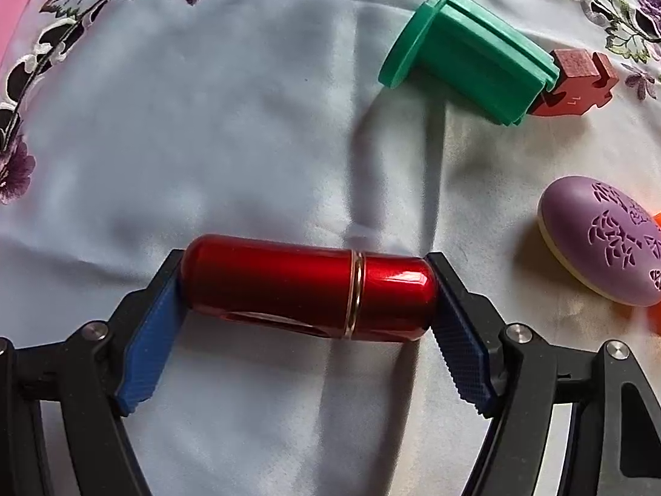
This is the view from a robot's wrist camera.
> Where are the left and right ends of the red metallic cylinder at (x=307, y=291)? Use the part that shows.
(x=180, y=268) and (x=435, y=303)
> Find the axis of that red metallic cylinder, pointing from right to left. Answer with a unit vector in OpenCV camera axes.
[-0.99, -0.13, -0.03]
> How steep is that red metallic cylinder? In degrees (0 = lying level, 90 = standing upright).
0°
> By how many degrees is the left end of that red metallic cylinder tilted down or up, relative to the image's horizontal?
8° up
